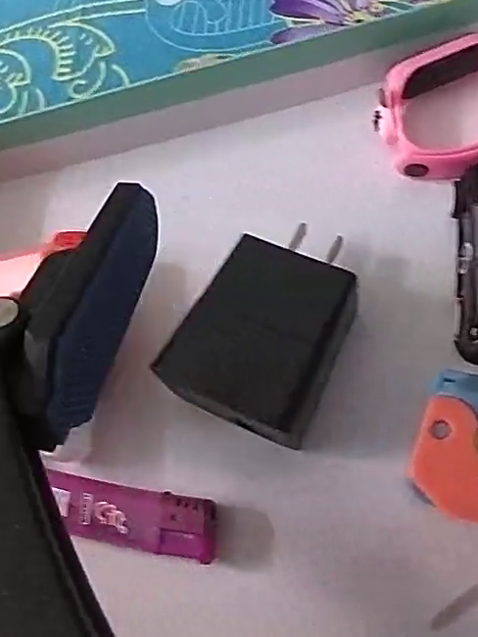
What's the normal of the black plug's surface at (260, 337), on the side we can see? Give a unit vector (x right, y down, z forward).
[-0.18, -0.39, -0.90]
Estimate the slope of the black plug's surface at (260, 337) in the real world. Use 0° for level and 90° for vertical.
5°.
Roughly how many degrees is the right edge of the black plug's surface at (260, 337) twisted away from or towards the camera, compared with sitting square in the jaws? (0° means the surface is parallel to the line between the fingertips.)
4° towards the camera.
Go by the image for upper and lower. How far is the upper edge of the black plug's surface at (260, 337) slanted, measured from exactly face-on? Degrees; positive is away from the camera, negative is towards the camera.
21
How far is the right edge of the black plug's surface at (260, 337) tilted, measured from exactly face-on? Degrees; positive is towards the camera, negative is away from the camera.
9
